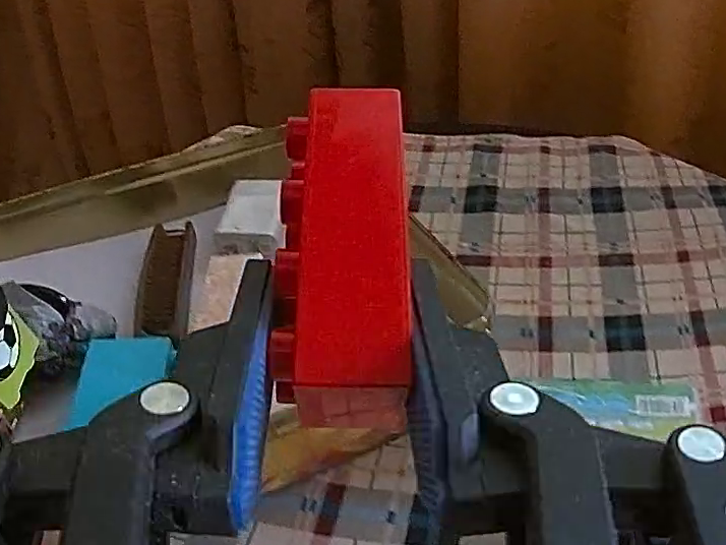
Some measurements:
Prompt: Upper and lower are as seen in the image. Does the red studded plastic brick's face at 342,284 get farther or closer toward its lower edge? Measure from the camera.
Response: closer

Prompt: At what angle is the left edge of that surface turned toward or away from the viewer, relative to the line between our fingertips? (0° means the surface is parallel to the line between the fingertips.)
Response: away by 1°

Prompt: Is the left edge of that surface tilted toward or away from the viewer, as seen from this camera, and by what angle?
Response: 0°

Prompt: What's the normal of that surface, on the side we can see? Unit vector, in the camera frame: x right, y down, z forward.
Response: [0.03, -0.44, -0.90]

